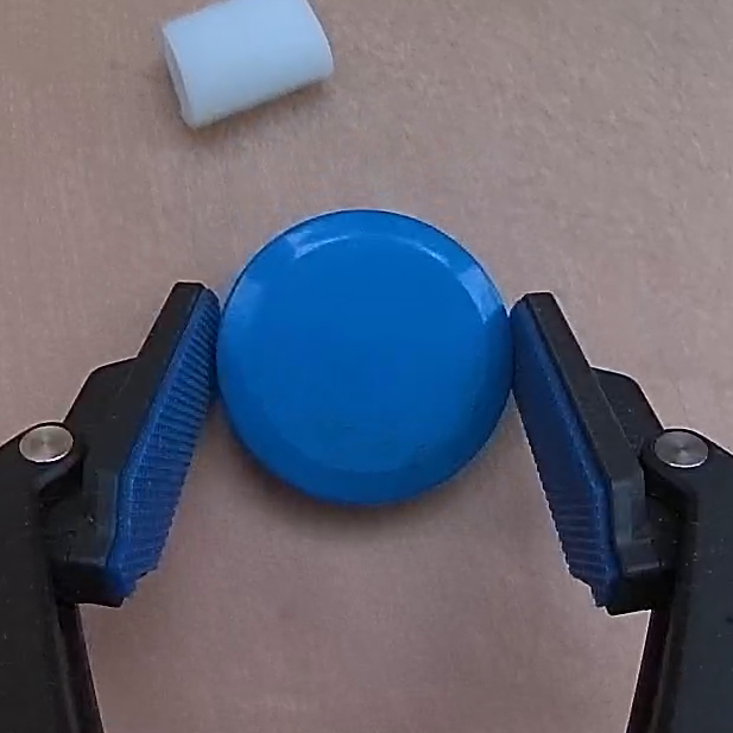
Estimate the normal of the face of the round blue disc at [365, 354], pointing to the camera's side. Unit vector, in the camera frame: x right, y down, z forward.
[0.12, -0.02, -0.99]
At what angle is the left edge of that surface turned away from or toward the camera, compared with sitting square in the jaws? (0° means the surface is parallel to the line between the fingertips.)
6 degrees toward
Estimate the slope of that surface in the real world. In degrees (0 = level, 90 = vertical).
3 degrees
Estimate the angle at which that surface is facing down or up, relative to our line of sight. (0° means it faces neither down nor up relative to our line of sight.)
2 degrees up
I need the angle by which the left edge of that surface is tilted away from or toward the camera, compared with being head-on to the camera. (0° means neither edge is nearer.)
7 degrees toward
